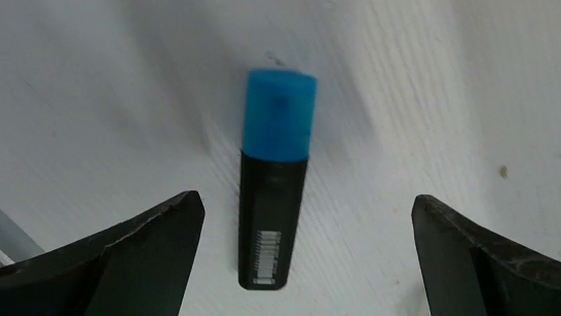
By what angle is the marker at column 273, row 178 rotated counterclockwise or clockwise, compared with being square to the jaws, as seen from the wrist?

clockwise by 9°

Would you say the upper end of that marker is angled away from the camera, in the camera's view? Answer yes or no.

no

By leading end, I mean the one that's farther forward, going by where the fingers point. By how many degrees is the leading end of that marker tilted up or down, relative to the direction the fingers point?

up by 66°

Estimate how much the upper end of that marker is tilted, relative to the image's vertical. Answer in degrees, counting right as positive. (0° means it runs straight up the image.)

6

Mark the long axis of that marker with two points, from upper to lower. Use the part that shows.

column 284, row 69 and column 261, row 290

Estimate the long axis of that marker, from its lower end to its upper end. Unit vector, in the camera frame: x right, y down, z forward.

x=0.09, y=-0.88, z=-0.46

